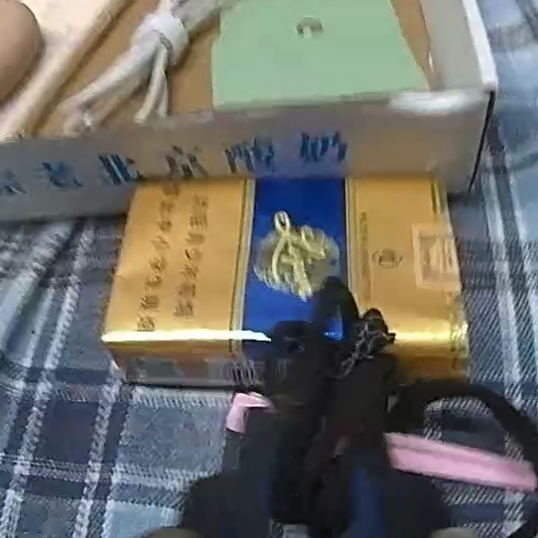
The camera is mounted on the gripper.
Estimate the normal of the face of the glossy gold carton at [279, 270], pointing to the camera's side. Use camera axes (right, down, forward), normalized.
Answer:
[-0.06, -0.58, -0.82]
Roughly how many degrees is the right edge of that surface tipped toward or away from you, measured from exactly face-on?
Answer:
3° toward.
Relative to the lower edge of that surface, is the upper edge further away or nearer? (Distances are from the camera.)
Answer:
Further away.
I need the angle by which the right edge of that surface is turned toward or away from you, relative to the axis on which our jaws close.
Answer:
1° toward.
